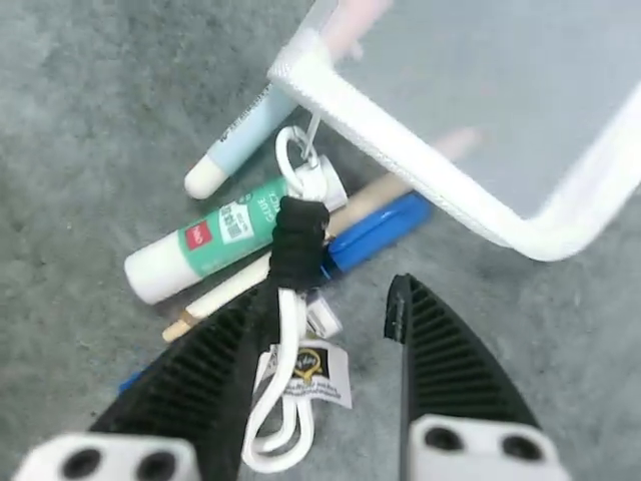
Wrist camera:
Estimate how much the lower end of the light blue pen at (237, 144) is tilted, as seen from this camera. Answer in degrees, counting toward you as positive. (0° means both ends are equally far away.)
-6
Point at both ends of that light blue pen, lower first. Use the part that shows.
(190, 195) and (285, 92)
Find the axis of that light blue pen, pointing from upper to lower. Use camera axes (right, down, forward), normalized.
[-0.70, 0.70, 0.13]
